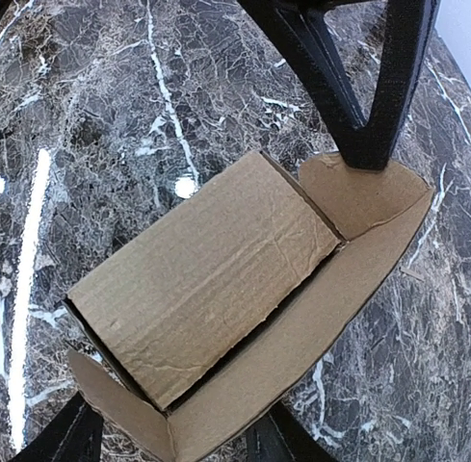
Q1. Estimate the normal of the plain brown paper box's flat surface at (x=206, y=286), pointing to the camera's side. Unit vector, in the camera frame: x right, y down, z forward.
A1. [0.23, -0.28, -0.93]

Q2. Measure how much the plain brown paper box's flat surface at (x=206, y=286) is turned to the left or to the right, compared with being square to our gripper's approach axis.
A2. right by 5 deg

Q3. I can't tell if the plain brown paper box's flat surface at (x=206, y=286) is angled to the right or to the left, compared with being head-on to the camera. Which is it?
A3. right

